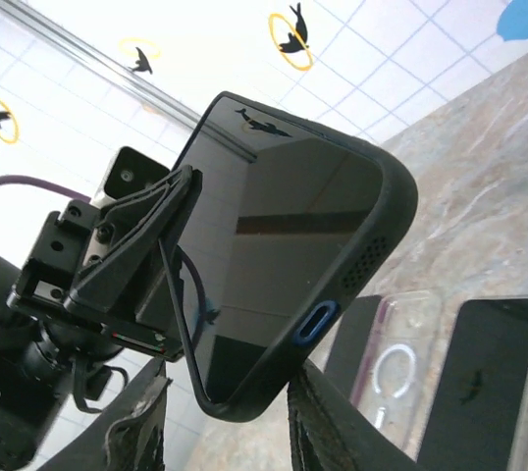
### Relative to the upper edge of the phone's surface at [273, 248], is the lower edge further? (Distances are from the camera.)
No

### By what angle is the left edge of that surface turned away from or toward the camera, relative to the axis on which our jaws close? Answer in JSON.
{"direction": "away", "degrees": 55}

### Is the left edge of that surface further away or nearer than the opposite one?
Further away

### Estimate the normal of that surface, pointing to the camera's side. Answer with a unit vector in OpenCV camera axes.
[-0.78, -0.39, -0.49]

